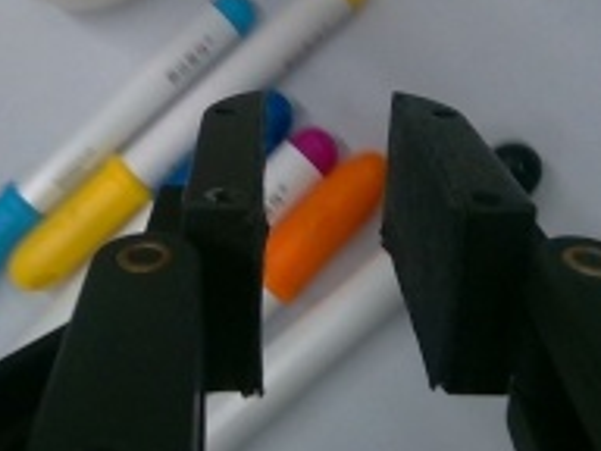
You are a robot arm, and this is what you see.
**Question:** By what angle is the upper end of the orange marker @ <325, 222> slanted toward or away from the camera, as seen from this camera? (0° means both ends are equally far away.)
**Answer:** 2 degrees away from the camera

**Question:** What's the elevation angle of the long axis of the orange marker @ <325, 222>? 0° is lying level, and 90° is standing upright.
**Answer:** 0 degrees

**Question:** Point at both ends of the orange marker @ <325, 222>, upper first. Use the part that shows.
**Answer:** <384, 158> and <265, 287>

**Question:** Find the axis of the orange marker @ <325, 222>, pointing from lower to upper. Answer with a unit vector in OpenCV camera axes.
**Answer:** x=0.68, y=-0.73, z=0.00

